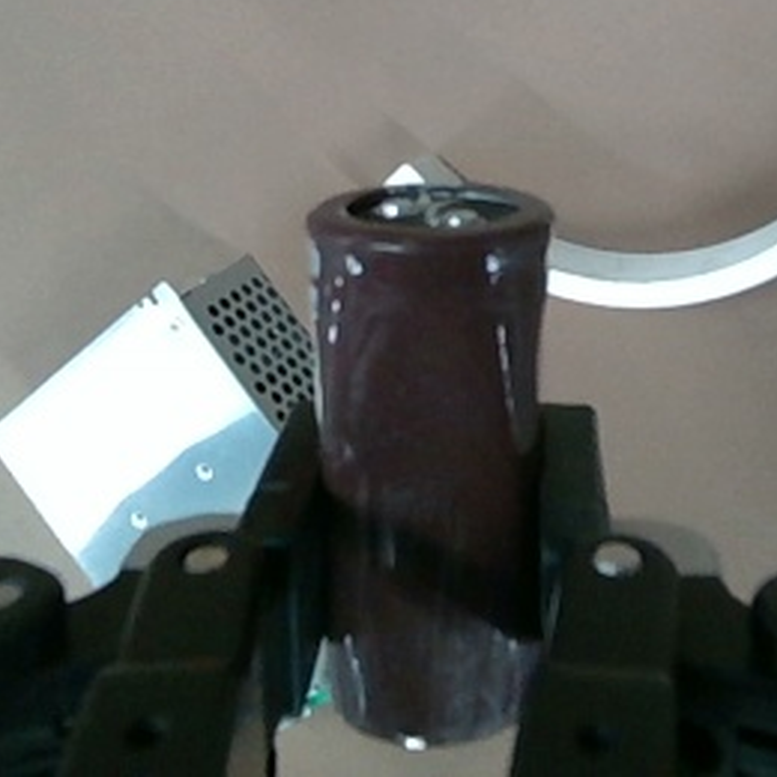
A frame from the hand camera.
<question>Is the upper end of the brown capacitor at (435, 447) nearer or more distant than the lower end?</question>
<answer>nearer</answer>
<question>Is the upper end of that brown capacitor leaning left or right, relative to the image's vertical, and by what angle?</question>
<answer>left by 1 degree</answer>
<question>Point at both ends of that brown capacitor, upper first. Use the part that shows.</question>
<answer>(432, 186) and (438, 744)</answer>
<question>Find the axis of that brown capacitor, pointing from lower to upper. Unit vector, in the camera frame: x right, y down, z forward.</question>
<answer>(-0.03, -0.92, -0.39)</answer>
